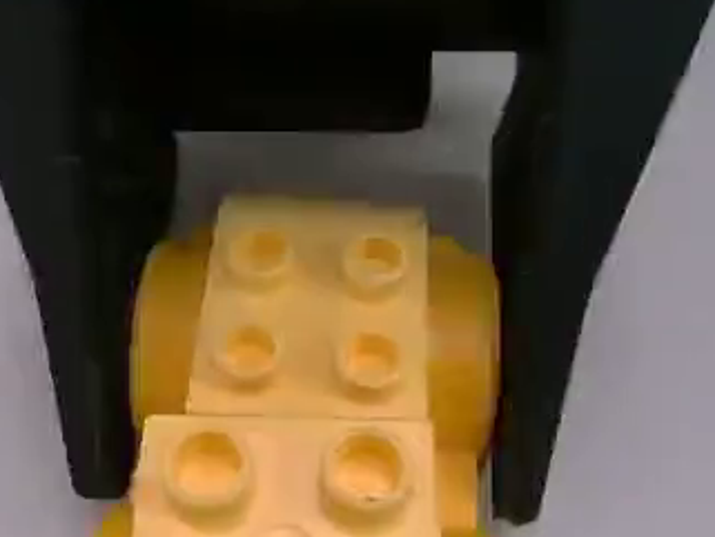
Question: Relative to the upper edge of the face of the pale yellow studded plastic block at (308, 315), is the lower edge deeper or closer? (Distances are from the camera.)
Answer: closer

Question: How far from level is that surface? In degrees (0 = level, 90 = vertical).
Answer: 2°

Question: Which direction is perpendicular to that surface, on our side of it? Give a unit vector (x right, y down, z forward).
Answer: [0.08, -0.56, -0.83]

